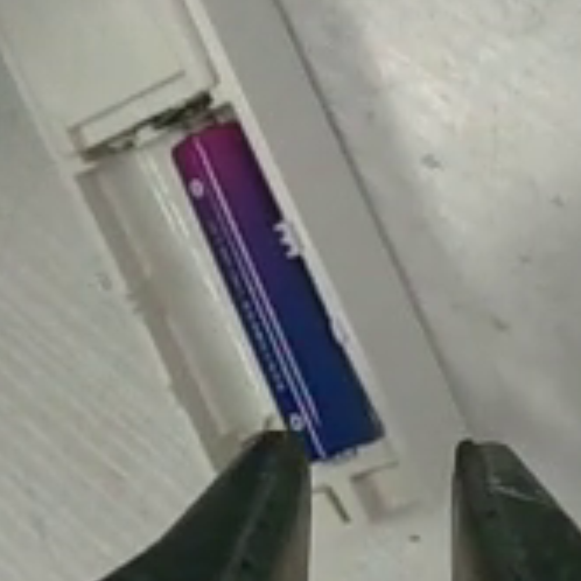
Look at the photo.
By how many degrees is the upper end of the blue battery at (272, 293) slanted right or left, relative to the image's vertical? 24 degrees left
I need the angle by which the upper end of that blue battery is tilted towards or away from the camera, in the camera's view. 3 degrees towards the camera
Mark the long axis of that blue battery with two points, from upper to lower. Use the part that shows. (200, 131) and (344, 453)
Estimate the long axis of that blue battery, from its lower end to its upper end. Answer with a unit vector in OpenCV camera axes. (-0.41, -0.91, -0.05)
